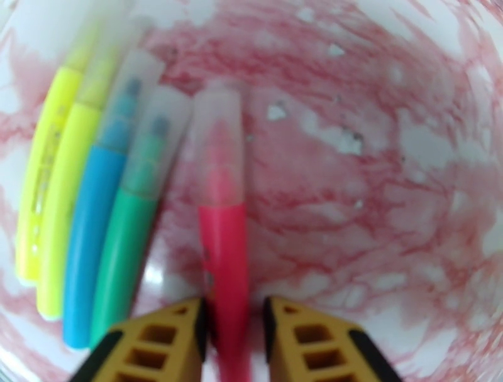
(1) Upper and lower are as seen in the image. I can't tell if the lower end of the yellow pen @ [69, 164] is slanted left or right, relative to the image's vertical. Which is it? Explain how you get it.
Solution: Ends: lower [50, 320]; upper [130, 18]
Result: left
